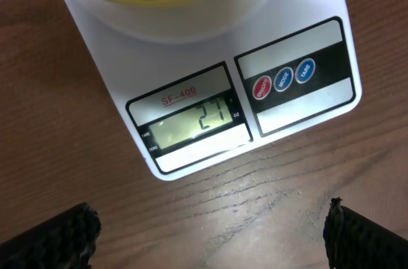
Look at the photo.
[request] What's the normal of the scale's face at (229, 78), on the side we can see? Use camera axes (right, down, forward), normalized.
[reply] [0.03, 0.31, -0.95]
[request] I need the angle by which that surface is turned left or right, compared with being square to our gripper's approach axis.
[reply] 4° right.
